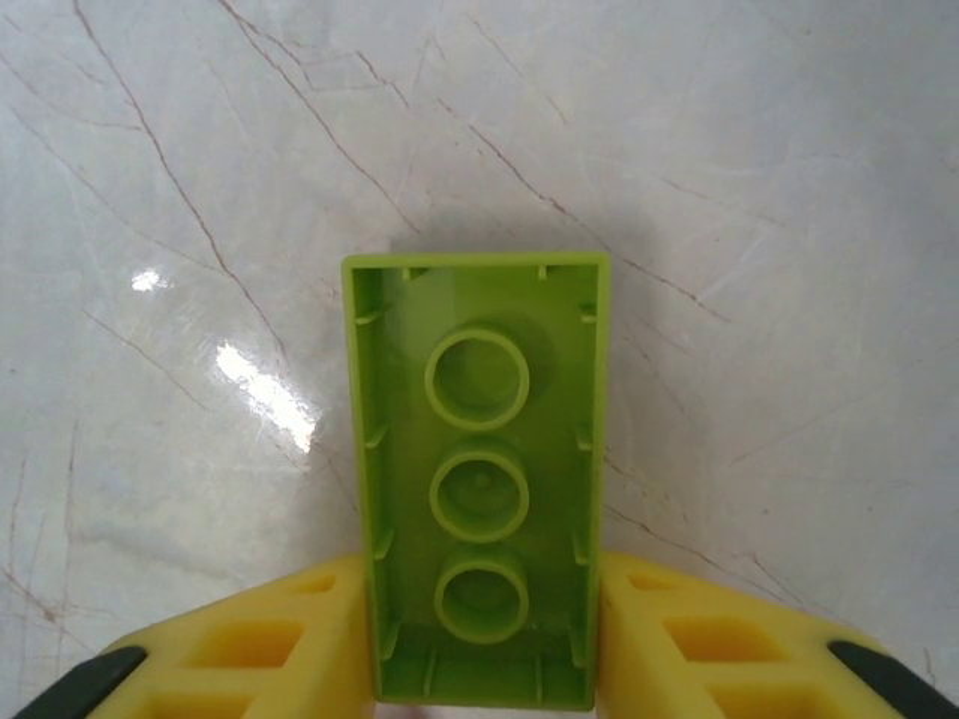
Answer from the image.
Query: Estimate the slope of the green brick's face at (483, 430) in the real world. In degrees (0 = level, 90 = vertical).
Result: 3 deg.
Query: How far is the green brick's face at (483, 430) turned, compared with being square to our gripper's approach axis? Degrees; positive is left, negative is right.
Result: 7
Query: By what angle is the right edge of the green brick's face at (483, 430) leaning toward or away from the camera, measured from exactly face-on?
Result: 6 deg toward.
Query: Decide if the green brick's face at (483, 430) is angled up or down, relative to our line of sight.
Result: Down.
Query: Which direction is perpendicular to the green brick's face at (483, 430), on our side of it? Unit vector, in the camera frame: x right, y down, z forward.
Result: (-0.11, 0.22, -0.97)
